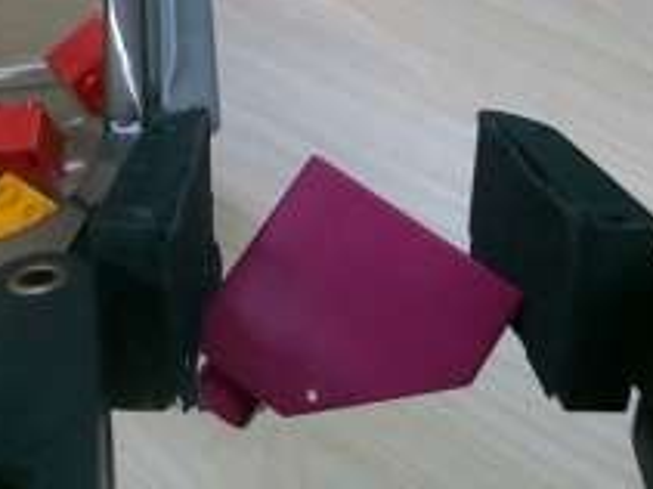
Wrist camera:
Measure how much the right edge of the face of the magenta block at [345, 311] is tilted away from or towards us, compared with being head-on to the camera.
1° towards us
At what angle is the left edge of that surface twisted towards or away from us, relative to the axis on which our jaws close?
6° away from us
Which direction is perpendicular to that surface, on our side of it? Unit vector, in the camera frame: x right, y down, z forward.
x=-0.04, y=-0.14, z=-0.99
